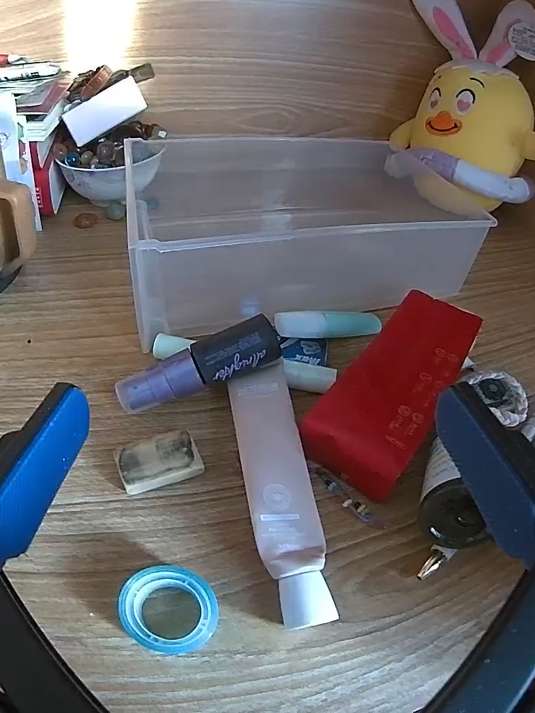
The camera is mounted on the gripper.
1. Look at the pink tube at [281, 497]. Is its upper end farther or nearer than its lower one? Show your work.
Ends: upper [254, 364]; lower [309, 627]
Axis, lower to upper (right, down, forward): (-0.17, -0.74, 0.65)
Result: Farther.
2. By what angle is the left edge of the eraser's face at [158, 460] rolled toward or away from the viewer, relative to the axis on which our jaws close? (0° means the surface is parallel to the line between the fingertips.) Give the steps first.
Normal (right, down, forward): (0.11, -0.66, -0.75)
Line between the fingertips: (1.00, 0.00, 0.02)
Result: 5° toward the viewer.
